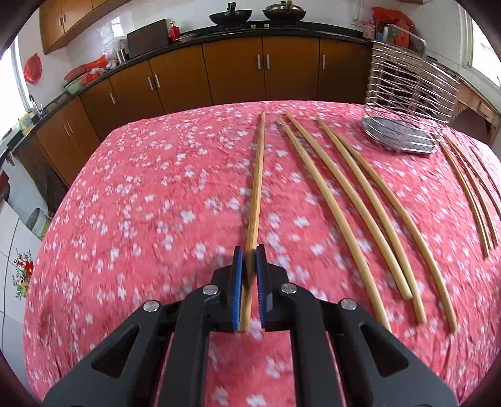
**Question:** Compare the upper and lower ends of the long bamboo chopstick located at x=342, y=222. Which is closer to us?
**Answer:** Lower

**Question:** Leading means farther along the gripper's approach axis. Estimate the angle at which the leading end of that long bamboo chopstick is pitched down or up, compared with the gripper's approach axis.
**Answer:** 35 degrees up

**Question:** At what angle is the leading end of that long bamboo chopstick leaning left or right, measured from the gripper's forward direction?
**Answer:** 13 degrees left

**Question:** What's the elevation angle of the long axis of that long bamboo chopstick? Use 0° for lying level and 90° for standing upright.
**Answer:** 0 degrees

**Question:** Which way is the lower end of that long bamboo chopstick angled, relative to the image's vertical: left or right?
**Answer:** Right

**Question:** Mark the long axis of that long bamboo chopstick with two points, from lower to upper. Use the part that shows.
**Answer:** x=386, y=333 and x=278, y=118

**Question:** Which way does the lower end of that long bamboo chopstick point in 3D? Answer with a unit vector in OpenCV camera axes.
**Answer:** [0.19, 0.76, -0.62]

